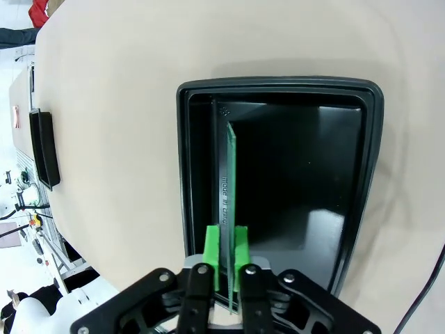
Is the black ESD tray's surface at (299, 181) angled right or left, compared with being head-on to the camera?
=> left
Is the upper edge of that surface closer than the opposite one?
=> yes
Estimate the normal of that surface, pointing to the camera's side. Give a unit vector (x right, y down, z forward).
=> [-0.57, 0.23, -0.79]
